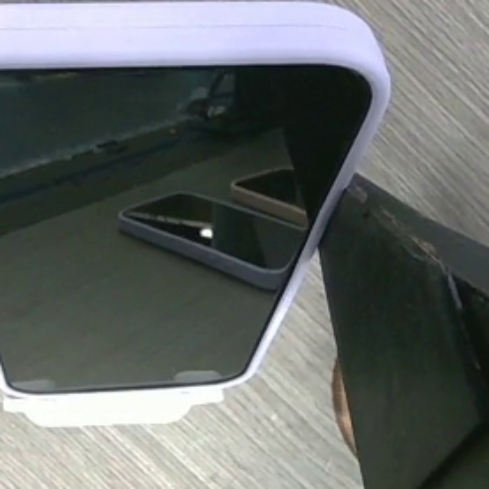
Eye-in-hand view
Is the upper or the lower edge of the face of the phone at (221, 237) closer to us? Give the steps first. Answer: Normal (right, down, forward): x=0.13, y=0.87, z=-0.47
Result: upper
